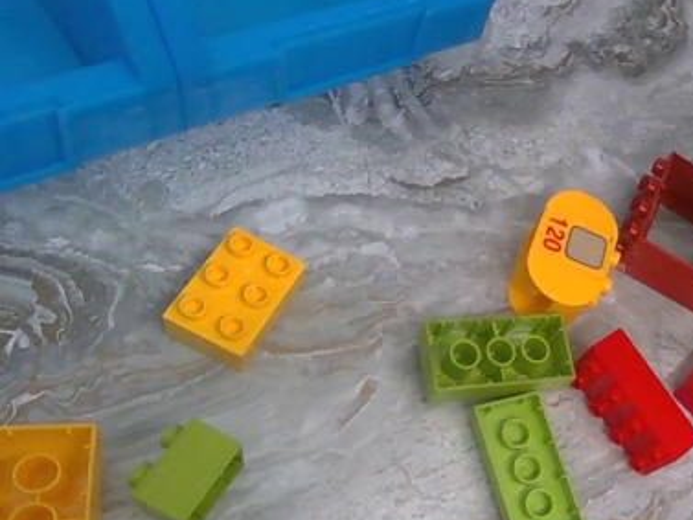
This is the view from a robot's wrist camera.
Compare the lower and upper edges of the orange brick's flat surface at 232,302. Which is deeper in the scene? The upper edge
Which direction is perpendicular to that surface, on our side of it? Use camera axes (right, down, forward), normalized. [0.11, -0.46, -0.88]
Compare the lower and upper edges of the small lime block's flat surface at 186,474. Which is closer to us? The lower edge
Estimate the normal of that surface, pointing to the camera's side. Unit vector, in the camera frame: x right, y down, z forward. [0.13, -0.43, -0.89]
